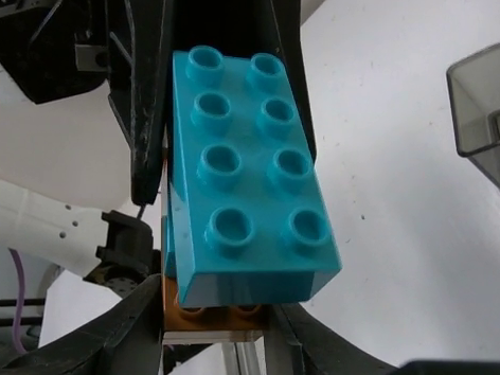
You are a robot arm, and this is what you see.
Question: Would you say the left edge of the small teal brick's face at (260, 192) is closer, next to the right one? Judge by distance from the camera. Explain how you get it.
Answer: Normal (right, down, forward): [0.21, -0.59, -0.78]
Result: Yes.

